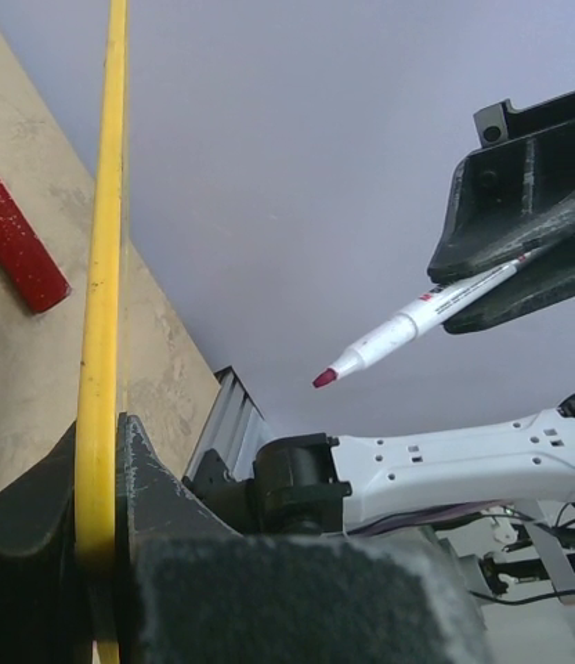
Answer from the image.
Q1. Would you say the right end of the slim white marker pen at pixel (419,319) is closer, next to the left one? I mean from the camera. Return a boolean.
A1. false

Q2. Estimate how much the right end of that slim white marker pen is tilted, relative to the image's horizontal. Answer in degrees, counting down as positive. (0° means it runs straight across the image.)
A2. -31

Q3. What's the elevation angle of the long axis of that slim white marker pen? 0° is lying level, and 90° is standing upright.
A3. 49 deg

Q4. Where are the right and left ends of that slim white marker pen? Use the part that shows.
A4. (546,243) and (312,383)

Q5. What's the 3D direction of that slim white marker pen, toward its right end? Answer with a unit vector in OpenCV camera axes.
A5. [0.77, -0.44, 0.46]

